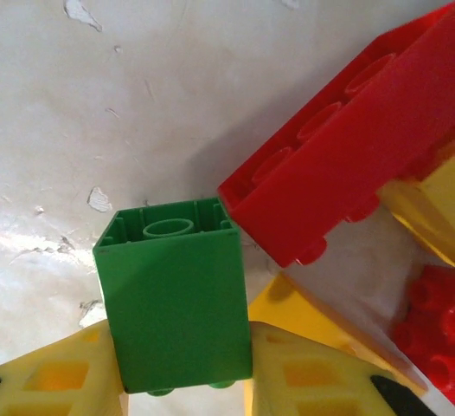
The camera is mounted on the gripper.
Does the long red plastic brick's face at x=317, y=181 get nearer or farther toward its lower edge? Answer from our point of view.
Farther.
